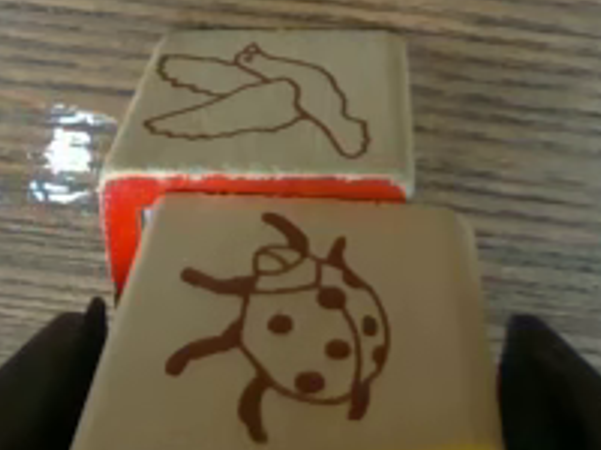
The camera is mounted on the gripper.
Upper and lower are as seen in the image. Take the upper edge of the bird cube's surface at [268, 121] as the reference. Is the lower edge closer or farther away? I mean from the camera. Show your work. Normal (right, down, forward): (-0.03, -0.80, -0.60)
Result: closer
